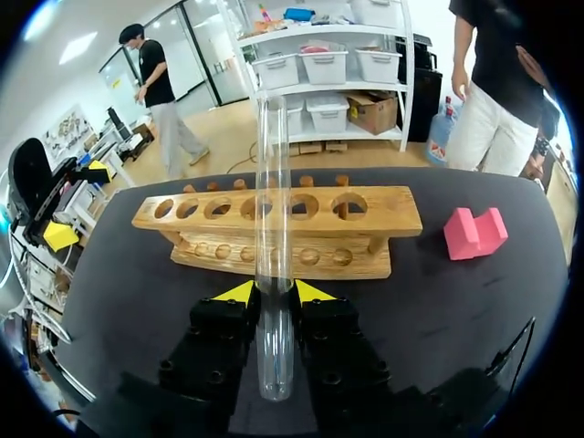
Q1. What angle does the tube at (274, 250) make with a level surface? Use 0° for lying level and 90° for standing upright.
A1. 24°.

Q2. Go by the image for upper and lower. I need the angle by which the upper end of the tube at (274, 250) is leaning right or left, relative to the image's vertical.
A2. Left by 1°.

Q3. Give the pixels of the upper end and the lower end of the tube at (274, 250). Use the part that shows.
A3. (274, 97) and (277, 401)

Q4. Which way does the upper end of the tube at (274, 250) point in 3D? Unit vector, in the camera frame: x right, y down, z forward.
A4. x=-0.03, y=-0.98, z=0.19

